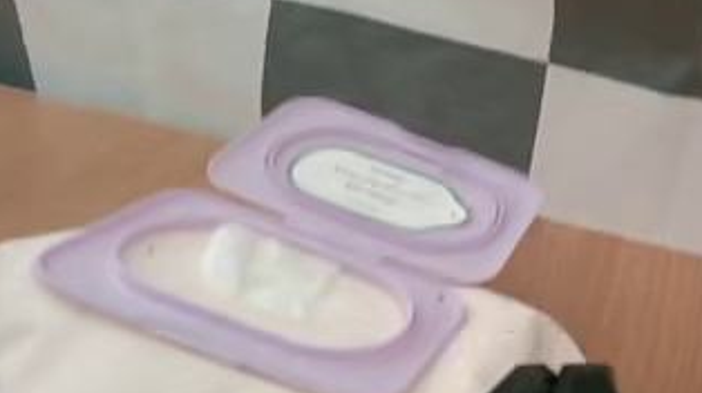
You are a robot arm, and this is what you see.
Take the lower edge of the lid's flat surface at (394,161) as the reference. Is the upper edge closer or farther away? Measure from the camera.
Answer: Farther away.
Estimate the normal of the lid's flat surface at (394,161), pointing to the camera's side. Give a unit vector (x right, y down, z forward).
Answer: (0.08, -0.80, -0.60)
